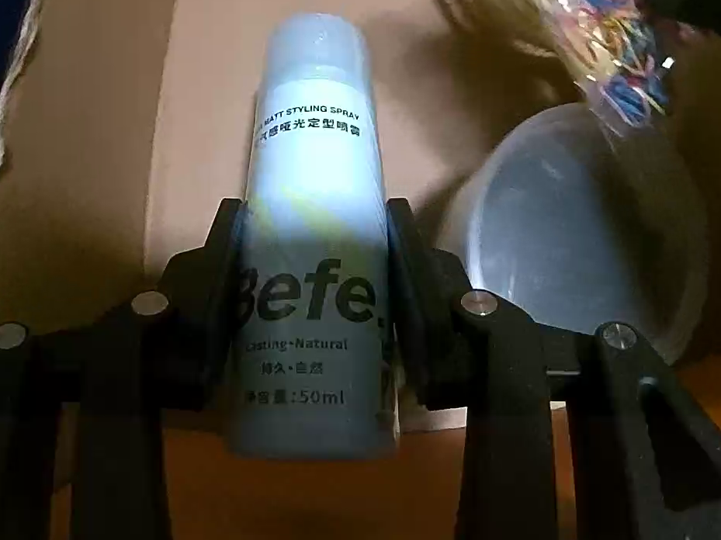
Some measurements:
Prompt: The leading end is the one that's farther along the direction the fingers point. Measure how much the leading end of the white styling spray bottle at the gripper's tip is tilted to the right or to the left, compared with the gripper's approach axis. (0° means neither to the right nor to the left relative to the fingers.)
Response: 1 degree right

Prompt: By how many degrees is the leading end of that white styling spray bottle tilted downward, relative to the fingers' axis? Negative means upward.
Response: -35

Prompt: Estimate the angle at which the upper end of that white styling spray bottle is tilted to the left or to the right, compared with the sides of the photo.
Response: 0 degrees

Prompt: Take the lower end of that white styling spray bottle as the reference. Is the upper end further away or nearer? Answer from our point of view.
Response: further away

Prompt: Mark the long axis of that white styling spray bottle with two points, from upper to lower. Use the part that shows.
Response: 318,14 and 315,460

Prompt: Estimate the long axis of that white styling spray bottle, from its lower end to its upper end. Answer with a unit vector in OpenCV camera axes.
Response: [-0.04, -0.95, 0.32]

